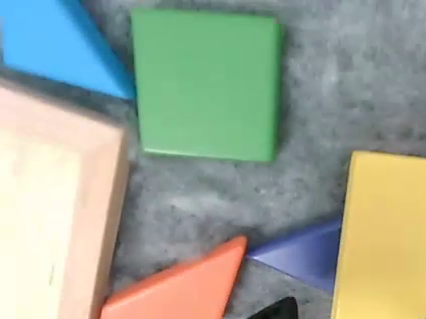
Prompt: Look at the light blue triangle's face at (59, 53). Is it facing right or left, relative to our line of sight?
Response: left

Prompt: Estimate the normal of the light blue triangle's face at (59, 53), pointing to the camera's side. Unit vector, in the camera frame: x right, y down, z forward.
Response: [-0.32, 0.19, -0.93]

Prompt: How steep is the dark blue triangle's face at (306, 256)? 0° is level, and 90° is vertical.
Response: 1 deg

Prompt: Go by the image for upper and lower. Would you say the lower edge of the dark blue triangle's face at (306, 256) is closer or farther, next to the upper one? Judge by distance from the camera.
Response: farther

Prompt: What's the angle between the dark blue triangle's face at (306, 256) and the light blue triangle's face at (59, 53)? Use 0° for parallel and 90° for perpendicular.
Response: 5 deg

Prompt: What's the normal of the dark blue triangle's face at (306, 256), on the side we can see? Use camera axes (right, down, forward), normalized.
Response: [-0.23, 0.22, -0.95]

